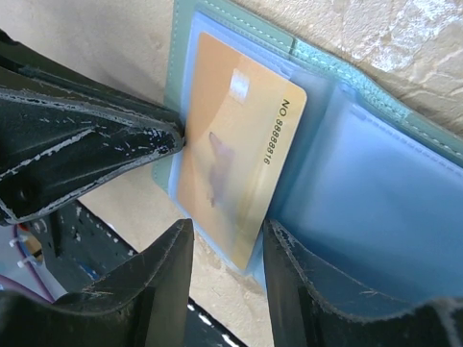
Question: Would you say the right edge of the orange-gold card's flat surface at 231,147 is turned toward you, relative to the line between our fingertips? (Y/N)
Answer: Y

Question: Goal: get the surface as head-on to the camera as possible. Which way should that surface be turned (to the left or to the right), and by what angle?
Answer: turn it 45 degrees to the right

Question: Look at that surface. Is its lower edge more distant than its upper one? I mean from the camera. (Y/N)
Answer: Y

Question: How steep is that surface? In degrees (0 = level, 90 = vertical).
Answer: 2 degrees

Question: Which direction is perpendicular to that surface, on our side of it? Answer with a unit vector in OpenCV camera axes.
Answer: x=-0.69, y=0.27, z=-0.67

